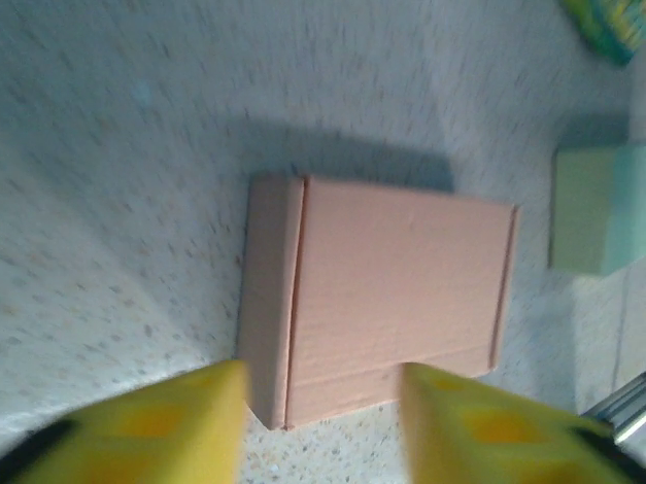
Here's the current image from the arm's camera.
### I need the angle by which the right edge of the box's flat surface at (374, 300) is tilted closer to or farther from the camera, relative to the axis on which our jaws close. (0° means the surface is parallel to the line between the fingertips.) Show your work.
Normal (right, down, forward): x=0.56, y=0.15, z=-0.82
Line between the fingertips: x=1.00, y=0.00, z=0.00
Result: 34° farther from the camera

